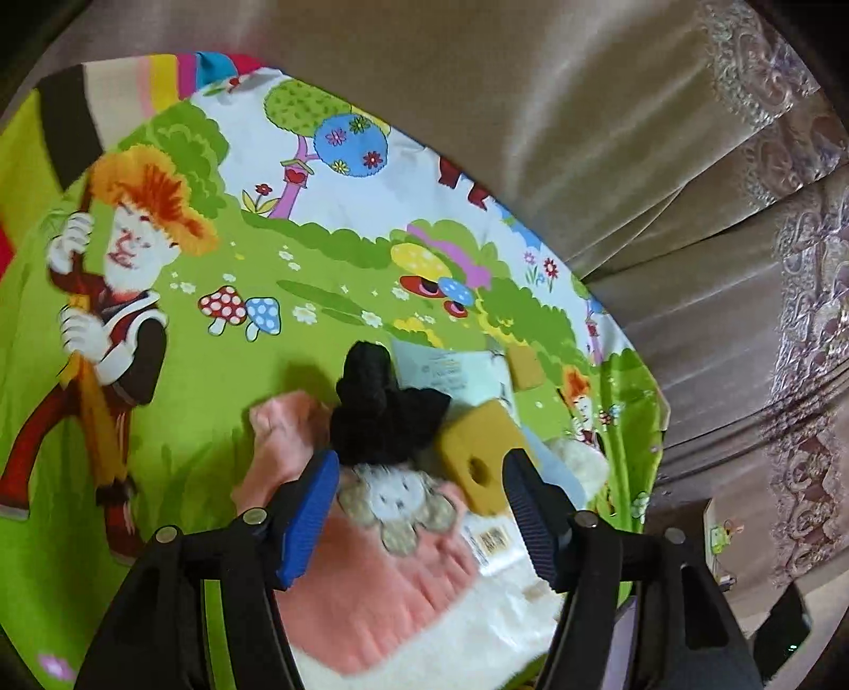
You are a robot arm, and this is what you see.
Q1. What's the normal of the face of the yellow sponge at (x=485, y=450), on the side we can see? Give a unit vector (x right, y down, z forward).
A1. (0.33, -0.25, -0.91)

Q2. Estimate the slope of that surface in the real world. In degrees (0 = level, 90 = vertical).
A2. 24°

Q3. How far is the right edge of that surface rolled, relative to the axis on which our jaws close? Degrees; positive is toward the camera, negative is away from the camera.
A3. -18

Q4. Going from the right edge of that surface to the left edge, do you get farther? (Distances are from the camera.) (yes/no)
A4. no

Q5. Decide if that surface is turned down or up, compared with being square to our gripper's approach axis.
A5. up

